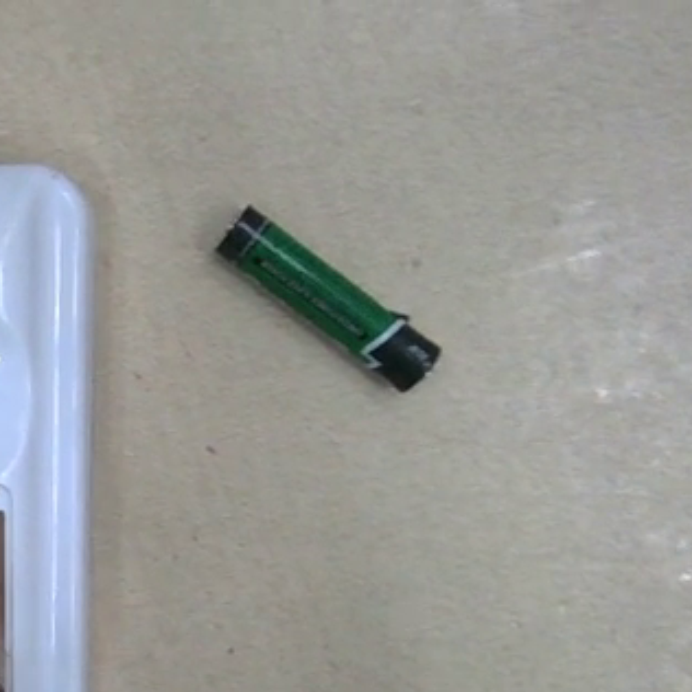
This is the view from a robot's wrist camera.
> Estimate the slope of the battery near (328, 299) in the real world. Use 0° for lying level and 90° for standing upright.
1°
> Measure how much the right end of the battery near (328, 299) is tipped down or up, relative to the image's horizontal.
down by 38°
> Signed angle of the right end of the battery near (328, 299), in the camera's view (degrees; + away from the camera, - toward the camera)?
6
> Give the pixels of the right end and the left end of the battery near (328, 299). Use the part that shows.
(425, 375) and (233, 225)
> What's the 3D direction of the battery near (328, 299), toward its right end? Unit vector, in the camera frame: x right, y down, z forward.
[0.76, 0.63, 0.14]
